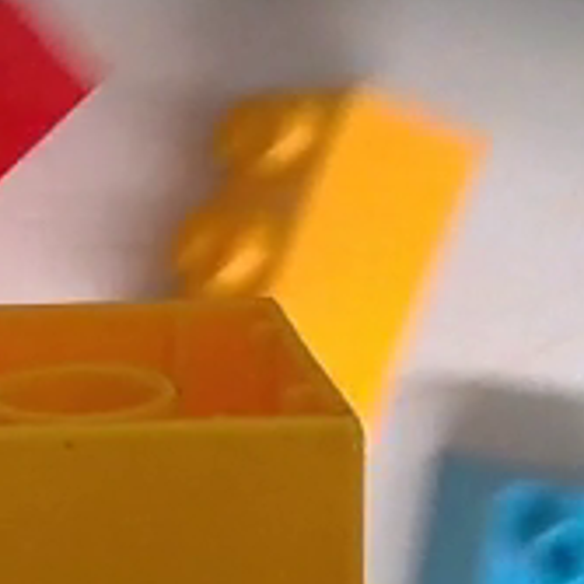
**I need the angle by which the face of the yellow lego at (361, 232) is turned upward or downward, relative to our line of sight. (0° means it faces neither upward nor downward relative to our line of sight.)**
downward by 5°

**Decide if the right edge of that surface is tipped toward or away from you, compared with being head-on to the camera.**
away from me

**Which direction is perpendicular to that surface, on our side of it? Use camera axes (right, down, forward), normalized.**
(0.37, 0.11, -0.92)

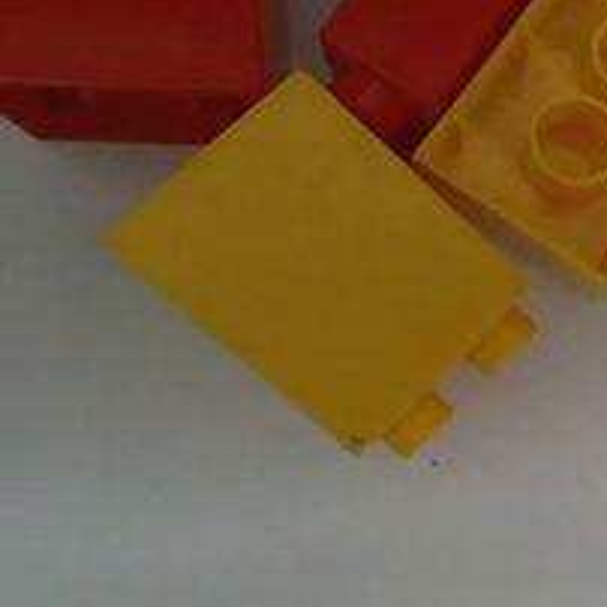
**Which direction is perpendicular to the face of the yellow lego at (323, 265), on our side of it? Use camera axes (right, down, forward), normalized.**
(-0.10, -0.08, -0.99)

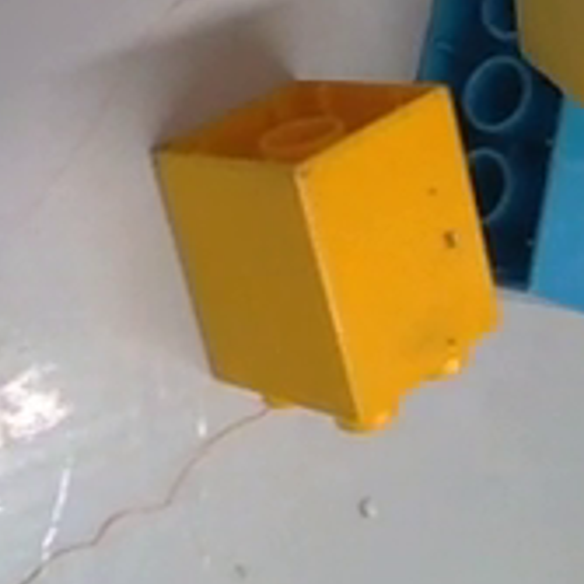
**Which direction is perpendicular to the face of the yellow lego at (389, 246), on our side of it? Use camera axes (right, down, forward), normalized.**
(0.68, 0.13, -0.72)

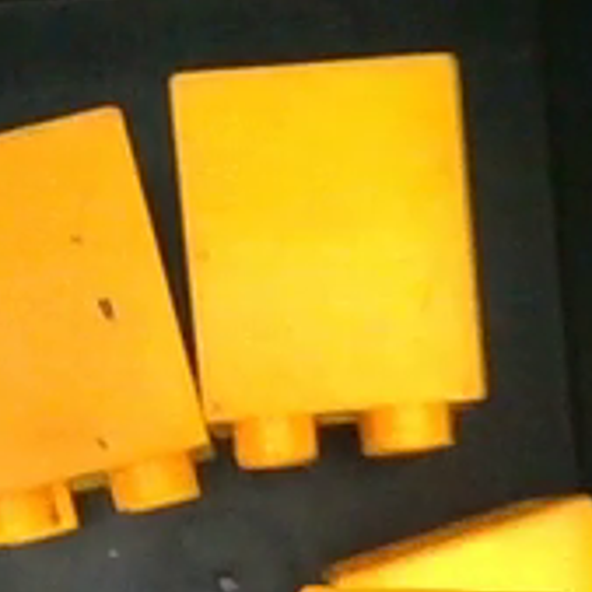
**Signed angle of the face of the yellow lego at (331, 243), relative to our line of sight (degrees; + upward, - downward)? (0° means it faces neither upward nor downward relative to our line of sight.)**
10

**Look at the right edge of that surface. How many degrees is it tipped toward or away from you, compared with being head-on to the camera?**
away from me by 4°

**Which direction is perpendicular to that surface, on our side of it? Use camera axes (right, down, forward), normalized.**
(0.04, -0.14, -0.99)

